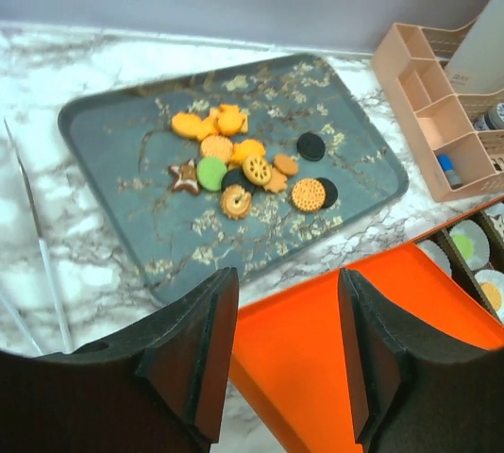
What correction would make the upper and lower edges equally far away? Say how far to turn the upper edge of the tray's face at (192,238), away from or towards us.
turn it towards us by 22°

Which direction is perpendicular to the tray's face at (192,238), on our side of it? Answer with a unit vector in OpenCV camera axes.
x=0.25, y=-0.40, z=-0.88

